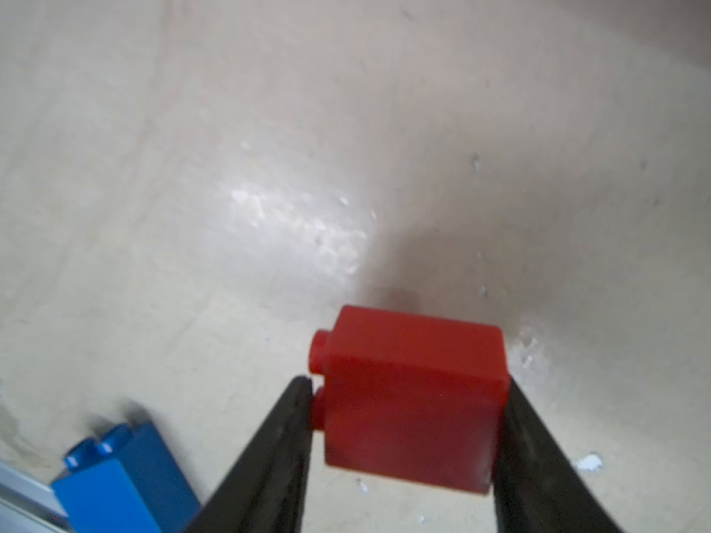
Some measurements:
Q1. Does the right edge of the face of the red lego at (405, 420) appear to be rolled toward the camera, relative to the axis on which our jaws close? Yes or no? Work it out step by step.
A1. Normal (right, down, forward): x=-0.25, y=0.47, z=-0.85
Line between the fingertips: x=0.99, y=0.01, z=-0.10
Result: yes

